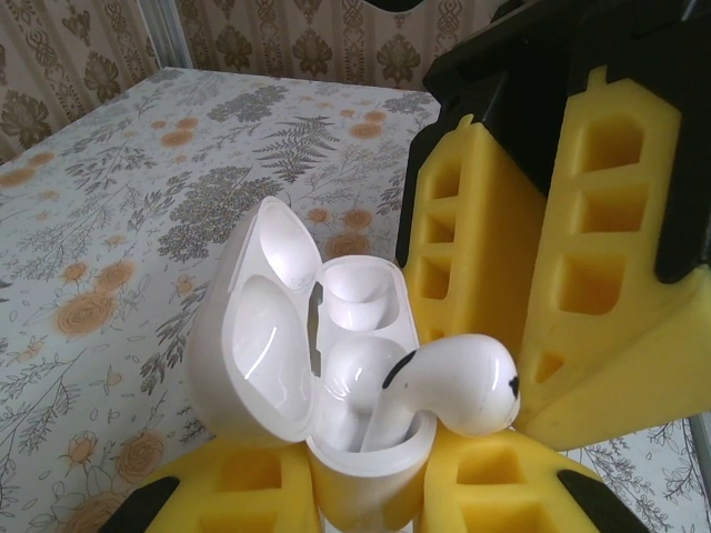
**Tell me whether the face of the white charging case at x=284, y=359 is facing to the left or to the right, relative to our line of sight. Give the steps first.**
Normal (right, down, forward): (0.81, -0.42, -0.40)
Result: to the right

